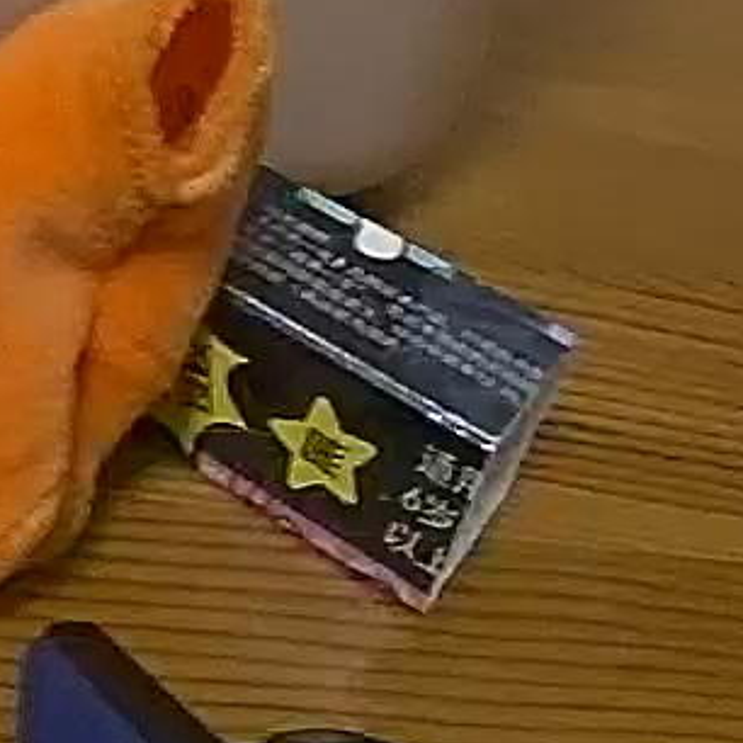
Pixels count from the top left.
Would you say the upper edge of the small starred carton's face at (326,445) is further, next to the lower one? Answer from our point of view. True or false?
False.
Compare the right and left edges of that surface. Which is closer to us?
Right.
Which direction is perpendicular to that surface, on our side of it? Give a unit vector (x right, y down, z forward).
(-0.41, 0.37, -0.83)
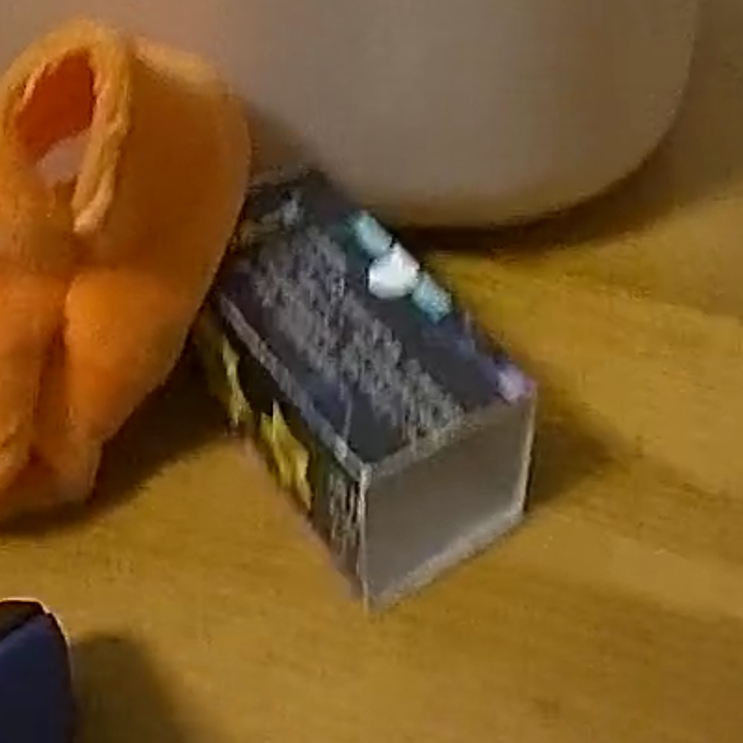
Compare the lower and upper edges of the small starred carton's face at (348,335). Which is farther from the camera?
Upper.
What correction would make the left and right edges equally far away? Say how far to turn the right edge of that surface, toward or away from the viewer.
Turn it away from the viewer by 7 degrees.
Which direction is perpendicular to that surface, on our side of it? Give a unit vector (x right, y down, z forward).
(-0.09, -0.64, -0.76)
